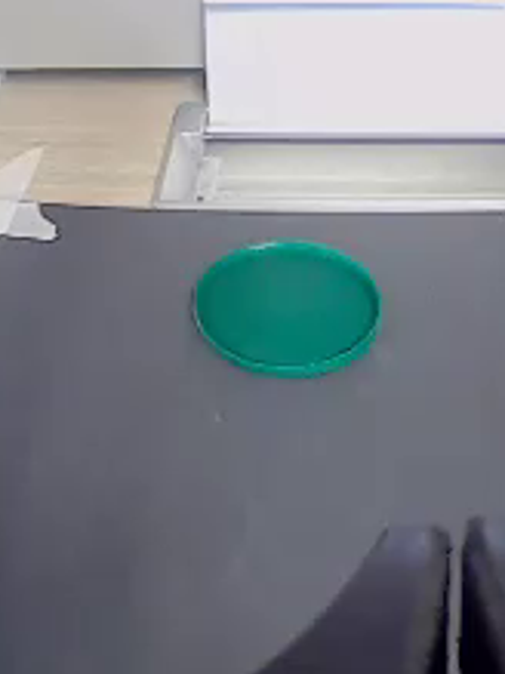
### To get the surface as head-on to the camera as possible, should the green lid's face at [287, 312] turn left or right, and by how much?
turn it right by 4°

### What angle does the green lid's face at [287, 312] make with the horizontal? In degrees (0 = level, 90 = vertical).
2°

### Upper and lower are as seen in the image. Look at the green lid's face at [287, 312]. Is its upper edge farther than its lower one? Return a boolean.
true

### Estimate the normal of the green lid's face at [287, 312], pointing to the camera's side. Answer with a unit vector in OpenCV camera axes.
[-0.08, -0.68, -0.73]

